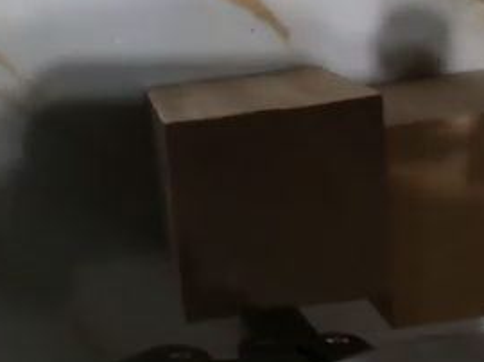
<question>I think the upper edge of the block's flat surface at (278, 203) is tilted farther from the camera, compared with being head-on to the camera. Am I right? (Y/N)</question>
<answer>N</answer>
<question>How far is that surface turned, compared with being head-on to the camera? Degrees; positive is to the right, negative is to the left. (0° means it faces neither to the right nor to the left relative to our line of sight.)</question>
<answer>14</answer>
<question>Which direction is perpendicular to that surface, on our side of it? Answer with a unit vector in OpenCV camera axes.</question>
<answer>[0.20, 0.27, -0.94]</answer>
